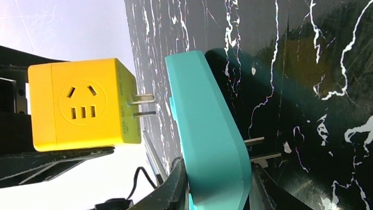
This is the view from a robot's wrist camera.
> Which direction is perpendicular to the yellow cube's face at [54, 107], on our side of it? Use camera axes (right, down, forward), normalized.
[-0.06, -0.15, -0.99]
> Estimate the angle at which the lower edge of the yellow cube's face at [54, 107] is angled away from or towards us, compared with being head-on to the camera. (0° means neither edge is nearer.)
8° towards
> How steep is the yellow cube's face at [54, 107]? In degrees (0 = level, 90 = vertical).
73°
